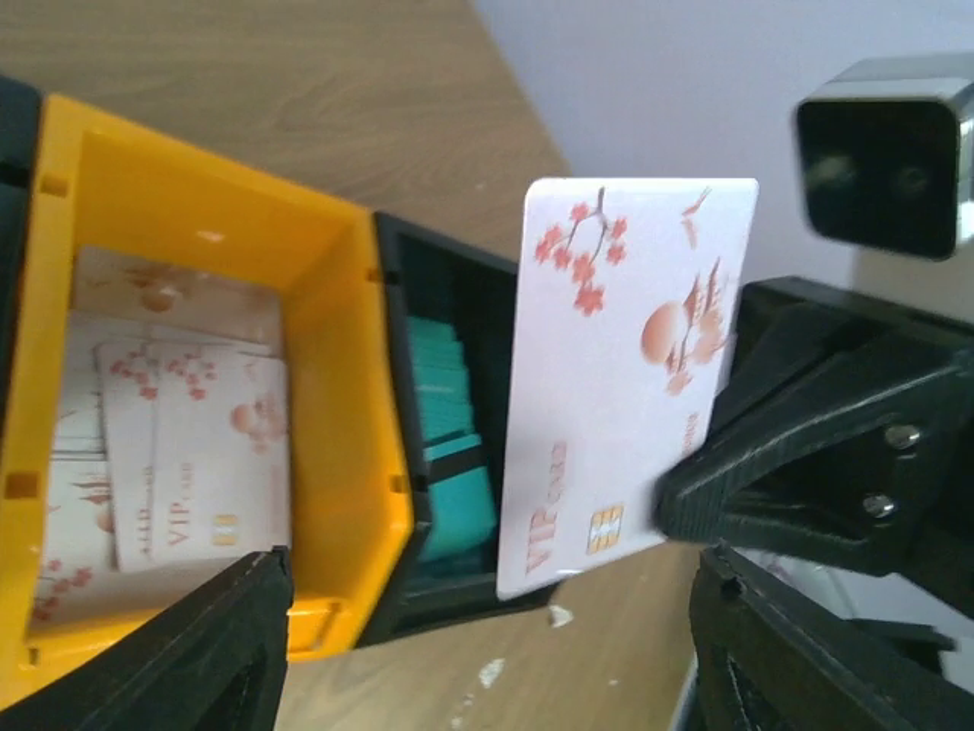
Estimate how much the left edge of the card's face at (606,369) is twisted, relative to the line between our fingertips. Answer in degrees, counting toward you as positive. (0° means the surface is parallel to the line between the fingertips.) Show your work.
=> Normal (right, down, forward): [0.47, 0.36, -0.81]
Line between the fingertips: [1.00, -0.01, 0.00]
Result: 28
